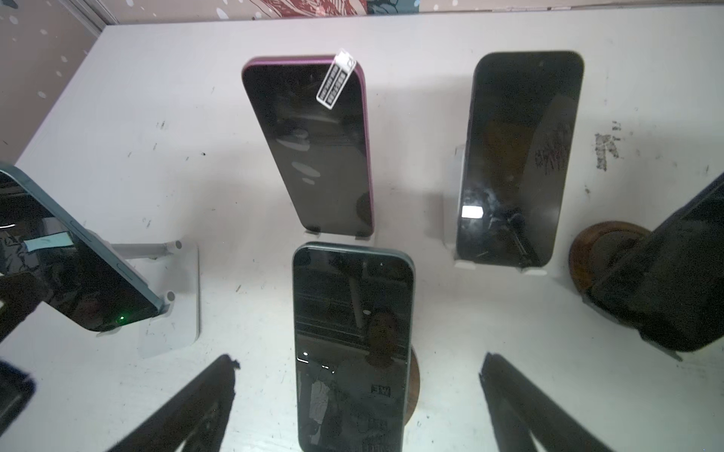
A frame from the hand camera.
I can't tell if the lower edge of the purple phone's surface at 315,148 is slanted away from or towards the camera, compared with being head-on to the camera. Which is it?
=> Away
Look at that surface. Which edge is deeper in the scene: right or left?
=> Left
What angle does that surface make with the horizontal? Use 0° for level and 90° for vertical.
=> 73°
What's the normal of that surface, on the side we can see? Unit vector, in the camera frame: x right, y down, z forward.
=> [-0.17, 0.80, -0.58]
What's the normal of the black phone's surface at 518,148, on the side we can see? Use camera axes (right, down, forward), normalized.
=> [-0.18, 0.25, -0.95]
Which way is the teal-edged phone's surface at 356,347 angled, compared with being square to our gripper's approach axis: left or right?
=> Left
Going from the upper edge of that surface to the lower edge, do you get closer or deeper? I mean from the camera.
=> Deeper
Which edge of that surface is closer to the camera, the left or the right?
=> Right
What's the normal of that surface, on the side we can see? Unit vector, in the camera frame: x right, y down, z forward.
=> [-0.18, 0.26, -0.95]
